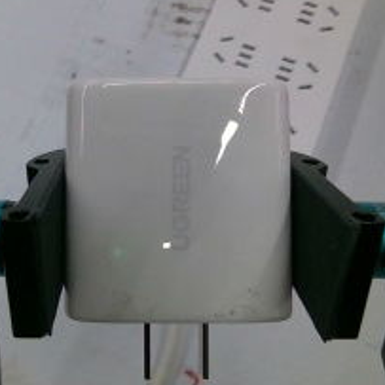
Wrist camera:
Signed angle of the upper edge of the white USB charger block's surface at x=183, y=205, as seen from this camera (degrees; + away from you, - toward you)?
0
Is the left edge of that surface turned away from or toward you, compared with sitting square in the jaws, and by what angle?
2 degrees away.
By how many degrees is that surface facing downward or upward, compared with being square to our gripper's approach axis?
23 degrees up.
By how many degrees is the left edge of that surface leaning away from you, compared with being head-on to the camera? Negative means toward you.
-5
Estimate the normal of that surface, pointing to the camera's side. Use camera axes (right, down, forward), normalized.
[0.10, -0.03, -0.99]
